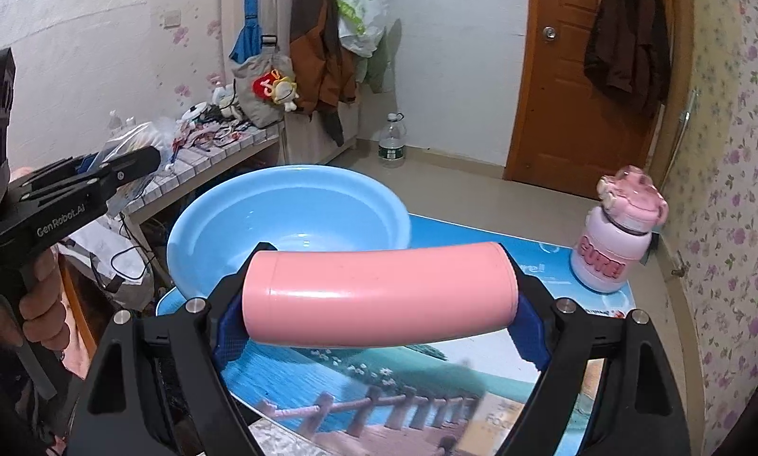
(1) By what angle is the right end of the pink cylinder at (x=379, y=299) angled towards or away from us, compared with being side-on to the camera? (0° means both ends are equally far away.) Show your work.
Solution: Ends: right (x=516, y=281); left (x=242, y=298)
Axis, left to right (right, down, forward): (1.00, -0.05, 0.08)
Result: Away from us by 5°.
